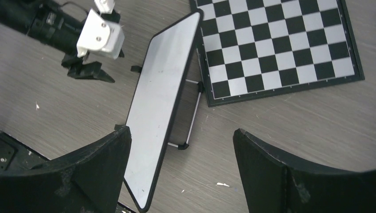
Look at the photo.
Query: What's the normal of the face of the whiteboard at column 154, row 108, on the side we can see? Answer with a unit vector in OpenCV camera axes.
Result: x=-0.80, y=-0.25, z=-0.55
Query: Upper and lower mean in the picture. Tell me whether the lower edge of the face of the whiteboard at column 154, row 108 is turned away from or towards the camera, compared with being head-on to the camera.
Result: towards
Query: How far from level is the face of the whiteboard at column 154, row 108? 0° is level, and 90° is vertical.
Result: 49 degrees
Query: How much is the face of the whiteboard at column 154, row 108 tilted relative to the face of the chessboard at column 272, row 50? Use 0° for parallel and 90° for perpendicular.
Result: 50 degrees
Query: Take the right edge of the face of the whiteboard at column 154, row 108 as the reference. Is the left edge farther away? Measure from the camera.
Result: yes
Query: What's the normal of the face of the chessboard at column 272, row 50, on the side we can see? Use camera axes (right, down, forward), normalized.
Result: x=-0.10, y=-0.09, z=-0.99
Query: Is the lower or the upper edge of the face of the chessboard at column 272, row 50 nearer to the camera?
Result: lower
